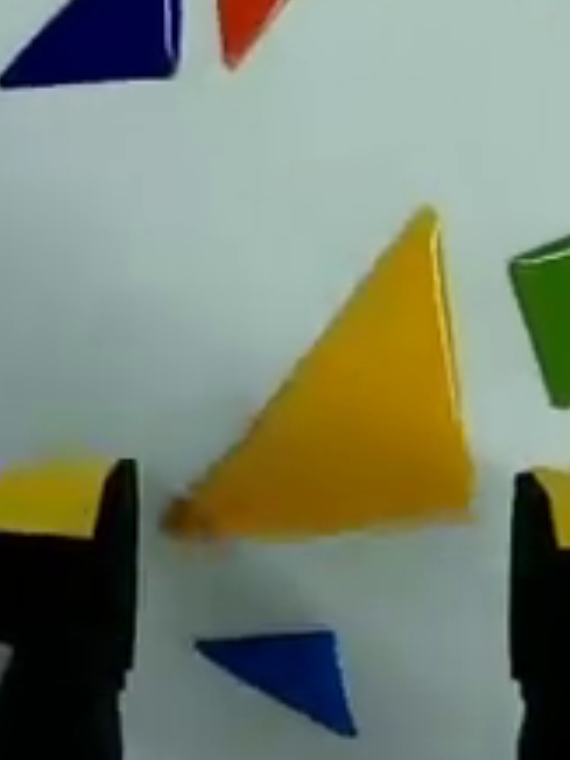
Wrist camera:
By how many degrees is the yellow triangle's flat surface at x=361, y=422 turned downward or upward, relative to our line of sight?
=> 12° down
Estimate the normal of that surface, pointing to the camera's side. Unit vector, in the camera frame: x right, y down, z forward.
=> [-0.13, 0.16, -0.98]
